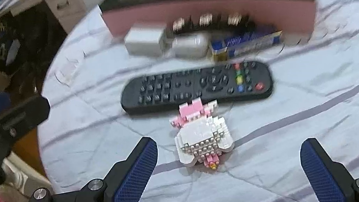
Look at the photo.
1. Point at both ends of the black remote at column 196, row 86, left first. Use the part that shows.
column 119, row 98 and column 273, row 75
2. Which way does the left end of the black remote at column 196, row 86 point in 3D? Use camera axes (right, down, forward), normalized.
[-0.96, 0.14, 0.23]
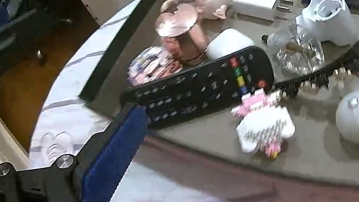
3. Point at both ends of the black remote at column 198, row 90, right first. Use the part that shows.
column 270, row 63 and column 125, row 115
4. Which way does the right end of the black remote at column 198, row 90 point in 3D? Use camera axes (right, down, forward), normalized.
[0.91, -0.32, -0.25]
